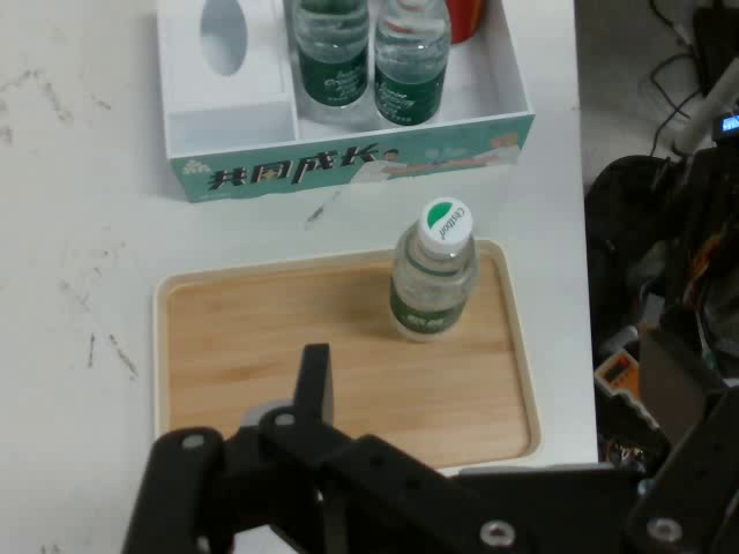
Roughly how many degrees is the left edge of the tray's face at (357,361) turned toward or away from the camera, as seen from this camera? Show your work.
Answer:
Normal (right, down, forward): [0.01, -0.32, -0.95]
Result: 0 degrees
